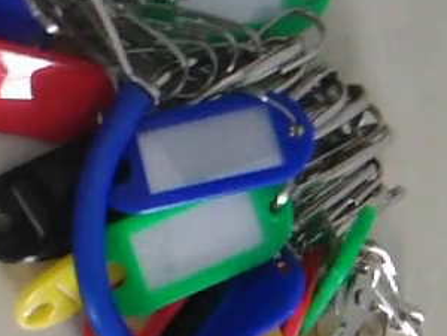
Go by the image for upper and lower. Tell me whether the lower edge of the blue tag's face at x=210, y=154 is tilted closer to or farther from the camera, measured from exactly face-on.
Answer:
closer
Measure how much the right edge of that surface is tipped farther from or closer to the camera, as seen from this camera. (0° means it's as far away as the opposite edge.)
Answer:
15° farther
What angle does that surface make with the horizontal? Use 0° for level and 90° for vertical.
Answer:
29°
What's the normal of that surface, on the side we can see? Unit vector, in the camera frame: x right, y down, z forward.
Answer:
(0.25, -0.30, -0.92)
